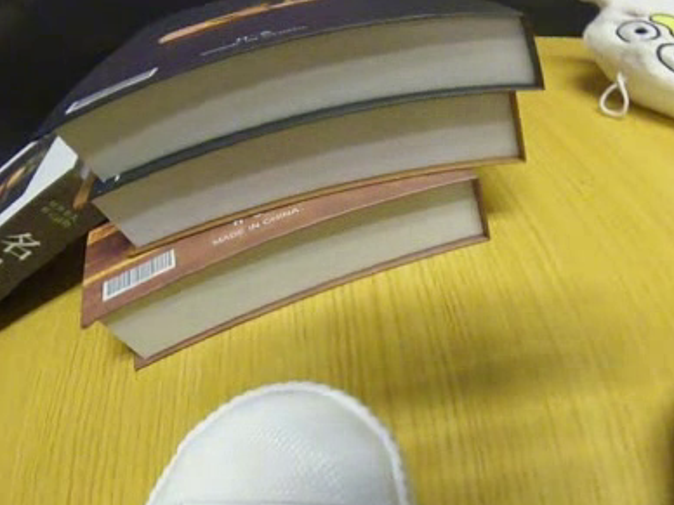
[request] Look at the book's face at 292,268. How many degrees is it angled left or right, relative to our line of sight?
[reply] Right by 13°
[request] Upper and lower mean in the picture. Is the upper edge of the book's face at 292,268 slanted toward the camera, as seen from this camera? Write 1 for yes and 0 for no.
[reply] 1
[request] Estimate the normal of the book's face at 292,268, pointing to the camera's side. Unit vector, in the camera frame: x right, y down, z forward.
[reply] x=0.24, y=0.50, z=-0.83
